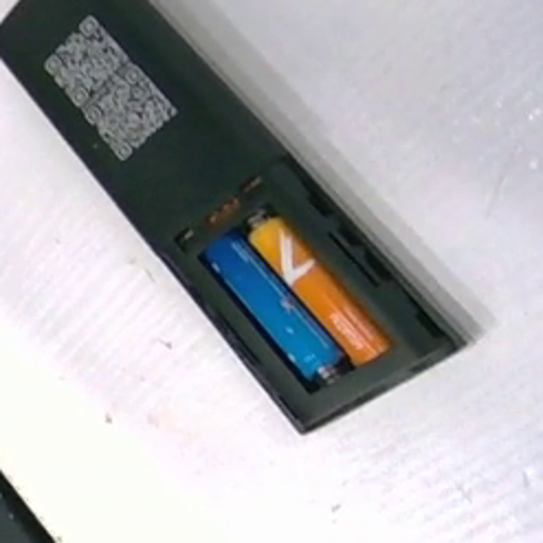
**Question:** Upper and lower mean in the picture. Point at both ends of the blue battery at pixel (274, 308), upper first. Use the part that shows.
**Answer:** (216, 241) and (334, 379)

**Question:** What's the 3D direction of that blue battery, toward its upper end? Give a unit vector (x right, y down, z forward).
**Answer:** (-0.58, -0.78, 0.22)

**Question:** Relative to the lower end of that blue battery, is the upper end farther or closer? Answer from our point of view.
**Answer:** farther

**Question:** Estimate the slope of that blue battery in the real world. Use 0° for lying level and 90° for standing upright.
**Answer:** 1 degree

